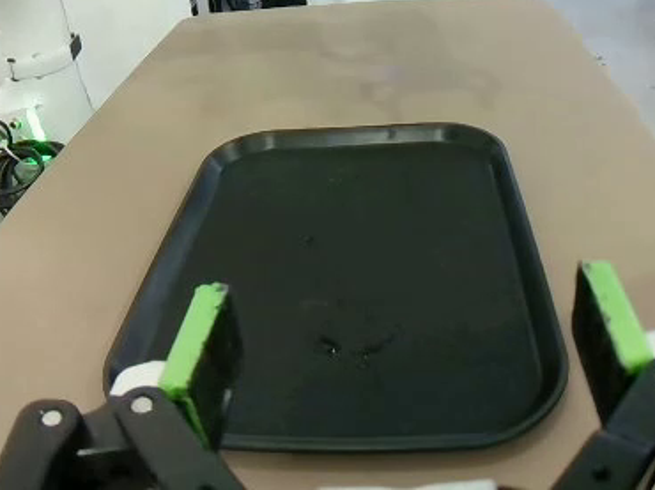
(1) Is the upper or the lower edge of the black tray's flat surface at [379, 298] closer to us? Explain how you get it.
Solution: Normal (right, down, forward): (-0.09, -0.78, -0.61)
Result: the lower edge
